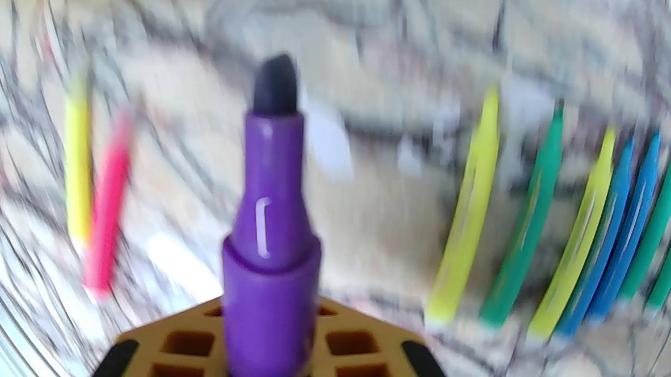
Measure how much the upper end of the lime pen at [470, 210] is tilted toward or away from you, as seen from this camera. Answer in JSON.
{"direction": "away", "degrees": 3}
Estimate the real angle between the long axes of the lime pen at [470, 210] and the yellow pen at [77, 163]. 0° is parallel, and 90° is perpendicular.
26 deg
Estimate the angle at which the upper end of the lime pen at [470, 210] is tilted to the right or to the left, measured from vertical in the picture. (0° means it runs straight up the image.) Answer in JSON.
{"direction": "right", "degrees": 14}
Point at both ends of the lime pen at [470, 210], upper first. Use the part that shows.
[492, 87] and [432, 326]
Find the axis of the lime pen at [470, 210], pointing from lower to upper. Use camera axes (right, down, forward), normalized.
(0.27, -0.96, 0.02)
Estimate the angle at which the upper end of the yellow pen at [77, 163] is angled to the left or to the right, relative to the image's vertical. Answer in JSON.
{"direction": "left", "degrees": 1}
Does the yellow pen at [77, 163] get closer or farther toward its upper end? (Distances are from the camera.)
Farther
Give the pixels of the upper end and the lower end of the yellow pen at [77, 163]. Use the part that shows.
[80, 72] and [82, 253]
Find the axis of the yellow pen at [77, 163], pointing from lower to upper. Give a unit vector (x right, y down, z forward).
(-0.18, -0.98, 0.10)
